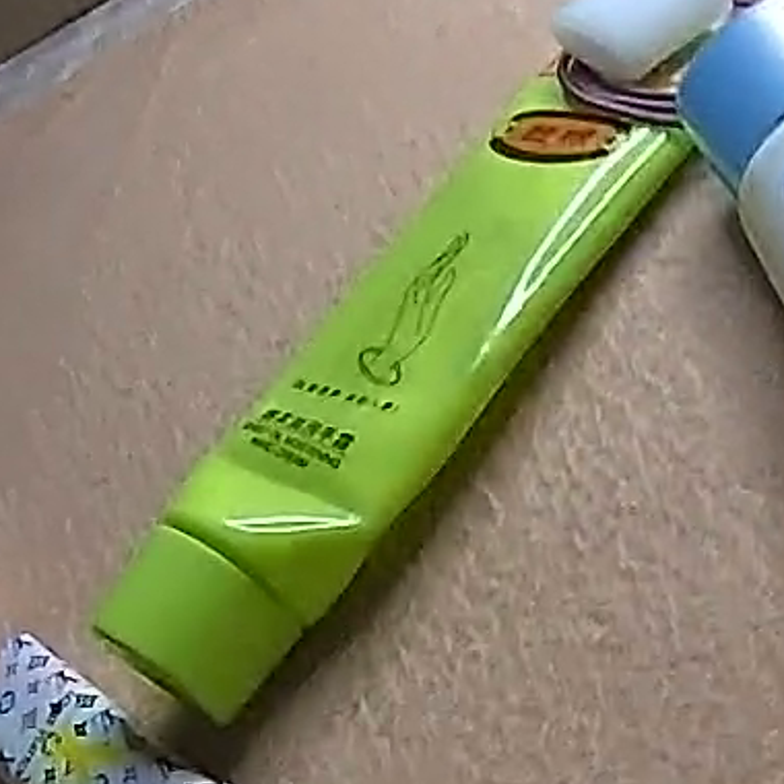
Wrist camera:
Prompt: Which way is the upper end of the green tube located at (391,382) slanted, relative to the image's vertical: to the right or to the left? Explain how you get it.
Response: Ends: upper (629,90); lower (168,689)
Result: right

